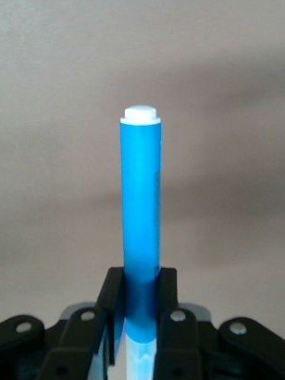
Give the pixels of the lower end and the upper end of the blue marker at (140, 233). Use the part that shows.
(143, 379) and (138, 105)
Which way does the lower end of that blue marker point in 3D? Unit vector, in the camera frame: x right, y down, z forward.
[0.02, 0.93, 0.36]
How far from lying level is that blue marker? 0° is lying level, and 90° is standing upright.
2 degrees
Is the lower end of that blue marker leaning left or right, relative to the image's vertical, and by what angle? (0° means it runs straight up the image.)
1 degree right
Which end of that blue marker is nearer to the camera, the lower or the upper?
upper
